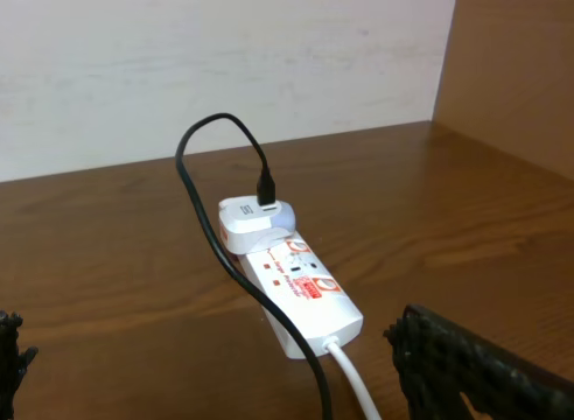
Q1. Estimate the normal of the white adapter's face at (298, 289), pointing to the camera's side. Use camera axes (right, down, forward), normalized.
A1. [0.04, -0.86, -0.51]

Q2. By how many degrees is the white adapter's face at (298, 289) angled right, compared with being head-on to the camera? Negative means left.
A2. 6

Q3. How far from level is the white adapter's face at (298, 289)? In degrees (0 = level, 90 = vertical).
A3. 1 degree

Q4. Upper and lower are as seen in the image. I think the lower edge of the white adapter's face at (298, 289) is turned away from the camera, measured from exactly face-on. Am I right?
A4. no

